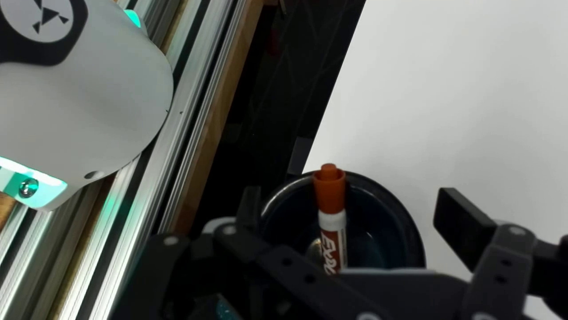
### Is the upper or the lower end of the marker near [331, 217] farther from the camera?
lower

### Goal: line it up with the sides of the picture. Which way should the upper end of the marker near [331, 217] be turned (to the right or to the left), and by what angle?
turn it 4 deg right

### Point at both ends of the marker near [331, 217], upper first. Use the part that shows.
[328, 163] and [335, 274]

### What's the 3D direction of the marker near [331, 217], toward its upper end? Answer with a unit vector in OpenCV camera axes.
(-0.11, -0.90, -0.41)

